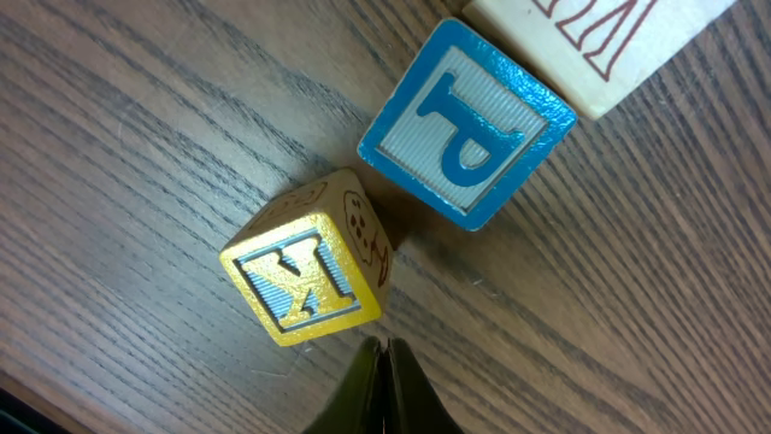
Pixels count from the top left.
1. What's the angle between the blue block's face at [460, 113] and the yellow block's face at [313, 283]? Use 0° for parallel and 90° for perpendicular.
1°
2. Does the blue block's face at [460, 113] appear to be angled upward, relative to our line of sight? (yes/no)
no
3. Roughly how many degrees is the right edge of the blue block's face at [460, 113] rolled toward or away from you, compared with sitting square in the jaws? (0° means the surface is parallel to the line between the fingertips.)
6° toward me
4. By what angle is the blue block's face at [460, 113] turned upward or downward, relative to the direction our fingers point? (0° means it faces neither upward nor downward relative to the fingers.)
0°
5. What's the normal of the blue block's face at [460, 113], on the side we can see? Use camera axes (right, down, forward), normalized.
[-0.11, 0.42, -0.90]
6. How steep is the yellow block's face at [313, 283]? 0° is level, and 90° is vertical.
1°
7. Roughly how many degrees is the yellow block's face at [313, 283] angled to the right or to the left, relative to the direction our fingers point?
7° to the left
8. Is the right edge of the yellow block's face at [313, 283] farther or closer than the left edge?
closer
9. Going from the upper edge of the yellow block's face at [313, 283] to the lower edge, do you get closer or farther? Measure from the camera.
farther
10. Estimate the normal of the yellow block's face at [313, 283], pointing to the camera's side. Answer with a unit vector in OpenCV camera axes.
[-0.12, 0.41, -0.90]
